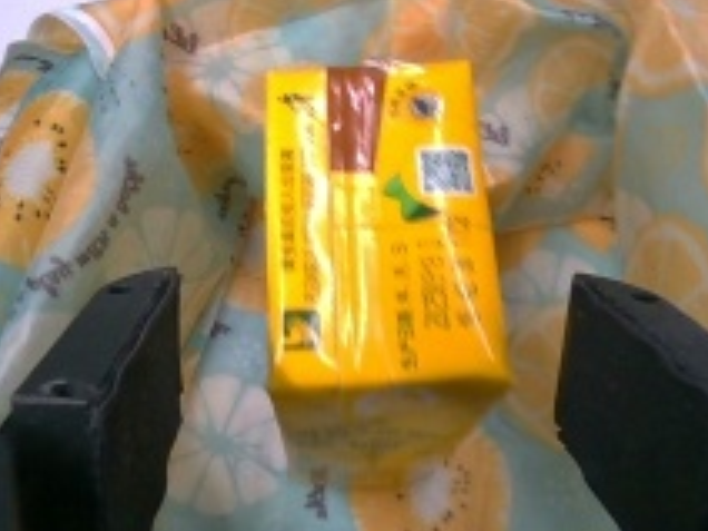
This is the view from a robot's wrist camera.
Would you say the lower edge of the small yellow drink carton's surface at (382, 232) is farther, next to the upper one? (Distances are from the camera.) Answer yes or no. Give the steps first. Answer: Normal (right, down, forward): x=0.04, y=-0.38, z=-0.92
Result: No.
